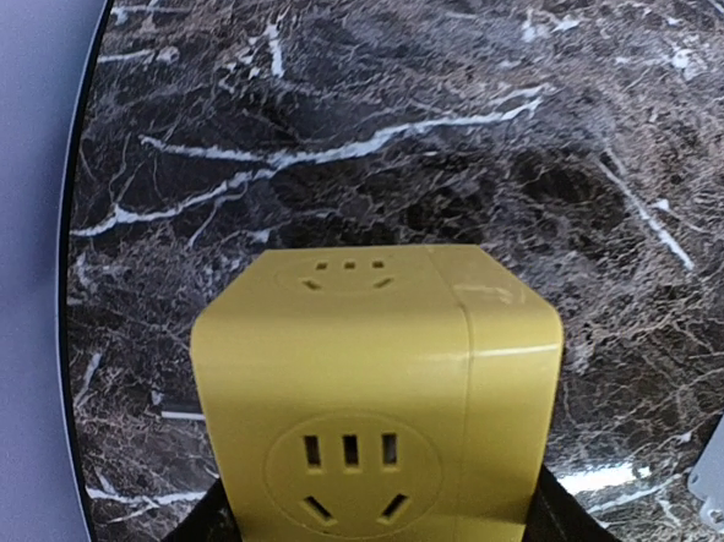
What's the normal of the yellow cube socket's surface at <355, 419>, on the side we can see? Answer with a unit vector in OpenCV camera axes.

x=0.00, y=0.23, z=-0.97

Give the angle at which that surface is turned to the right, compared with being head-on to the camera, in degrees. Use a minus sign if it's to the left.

-1

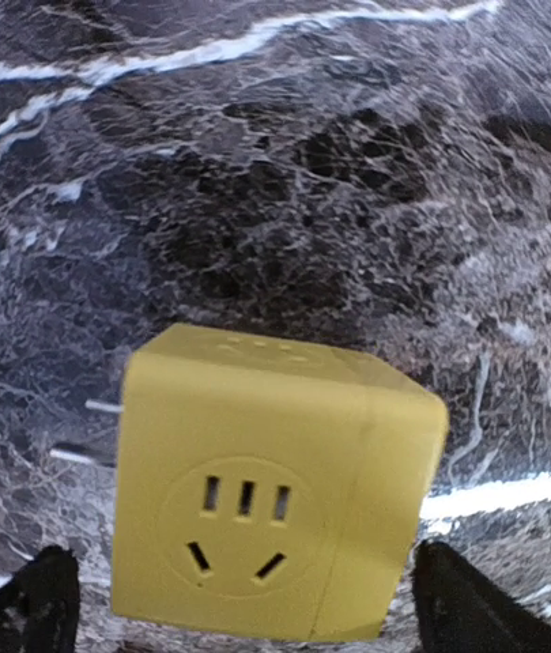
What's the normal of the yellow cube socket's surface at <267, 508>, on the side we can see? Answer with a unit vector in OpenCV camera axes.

x=0.06, y=0.06, z=-1.00

